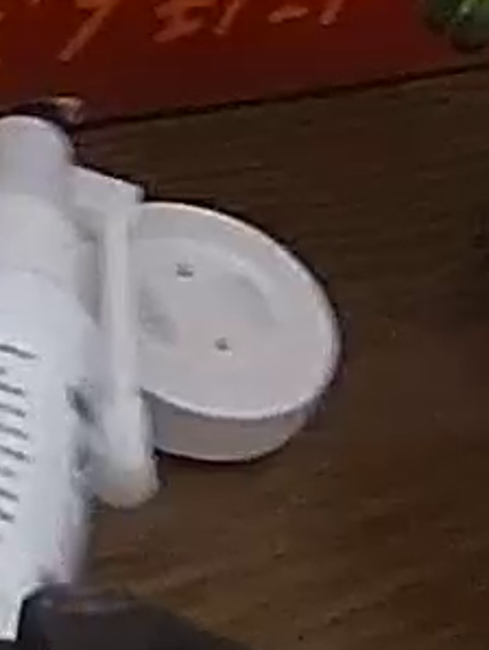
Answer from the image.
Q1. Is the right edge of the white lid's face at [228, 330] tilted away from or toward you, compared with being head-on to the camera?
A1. Away.

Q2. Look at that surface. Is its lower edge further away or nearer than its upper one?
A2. Nearer.

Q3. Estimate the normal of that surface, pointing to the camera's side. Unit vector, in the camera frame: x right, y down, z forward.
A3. (0.37, -0.68, -0.64)

